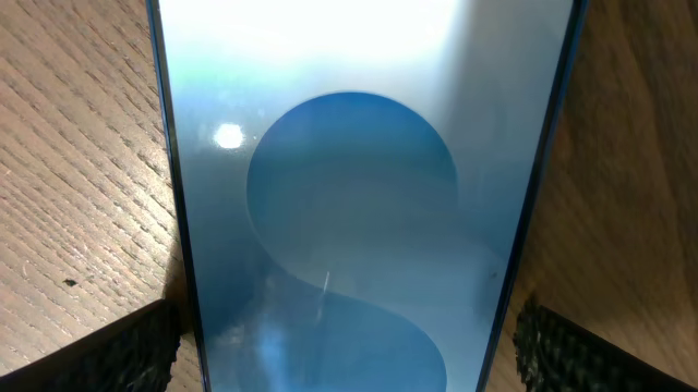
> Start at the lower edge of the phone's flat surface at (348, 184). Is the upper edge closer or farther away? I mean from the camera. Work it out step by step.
Normal (right, down, forward): x=-0.02, y=0.36, z=-0.93
Result: Closer
